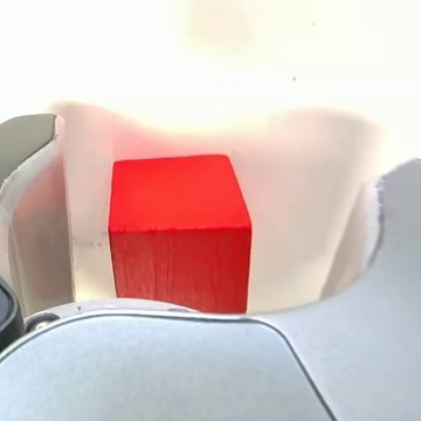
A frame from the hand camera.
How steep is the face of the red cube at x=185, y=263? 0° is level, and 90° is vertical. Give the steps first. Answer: Normal (right, down, forward): x=0.14, y=0.53, z=-0.84
Up: x=0.12, y=0.60, z=-0.79
Result: 5 degrees
